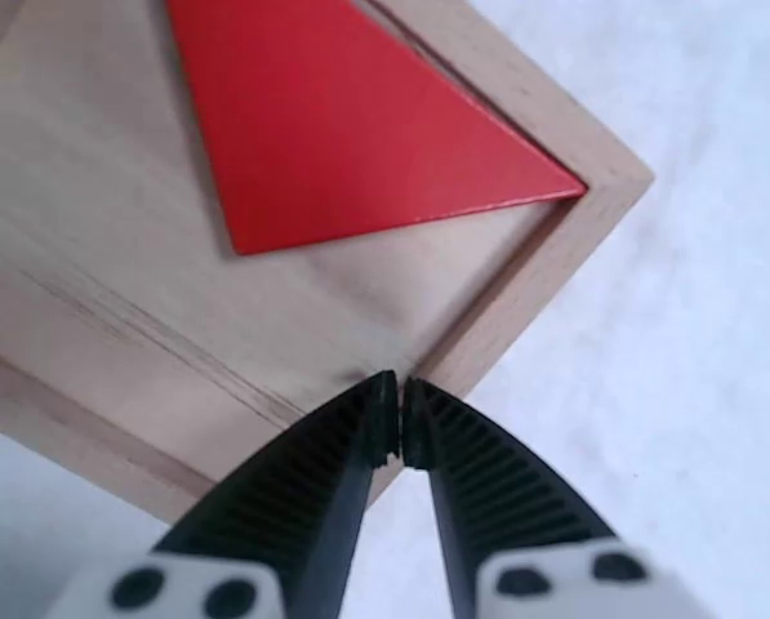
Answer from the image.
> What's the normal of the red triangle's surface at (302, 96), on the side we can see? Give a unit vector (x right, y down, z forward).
[-0.03, 0.28, -0.96]
